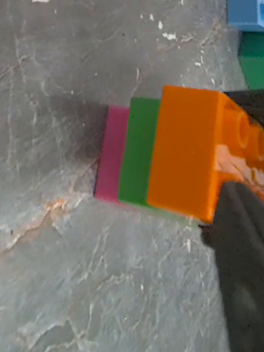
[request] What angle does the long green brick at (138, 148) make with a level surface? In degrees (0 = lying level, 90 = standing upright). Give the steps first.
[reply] Ends: upper (145, 95); lower (131, 204)
Axis, lower to upper (right, down, forward): (0.18, -0.98, -0.09)
Up: (0.86, 0.12, -0.49)
Result: 4 degrees
